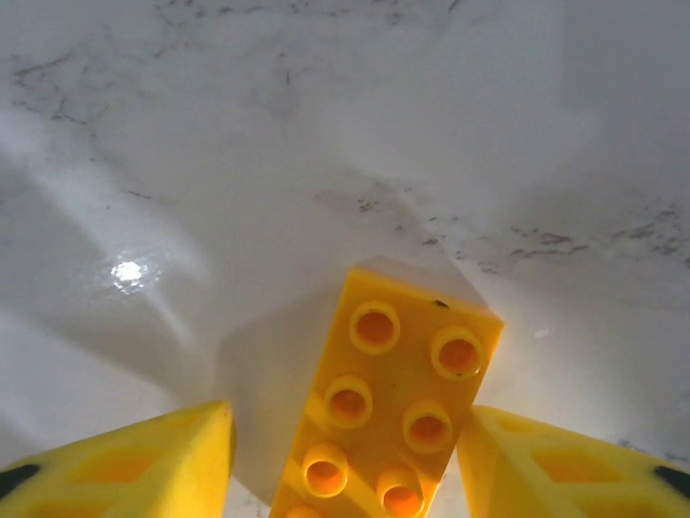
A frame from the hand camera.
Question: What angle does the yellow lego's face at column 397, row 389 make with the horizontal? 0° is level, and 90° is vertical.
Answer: 5 deg

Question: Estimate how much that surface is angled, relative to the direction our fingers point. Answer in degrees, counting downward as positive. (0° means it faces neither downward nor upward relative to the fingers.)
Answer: -17

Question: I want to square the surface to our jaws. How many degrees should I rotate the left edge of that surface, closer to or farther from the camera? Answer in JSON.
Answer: {"turn": "closer", "degrees": 7}

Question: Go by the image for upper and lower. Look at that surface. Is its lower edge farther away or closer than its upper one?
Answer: farther away

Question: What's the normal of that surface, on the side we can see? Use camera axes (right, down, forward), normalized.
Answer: [-0.13, 0.13, -0.98]

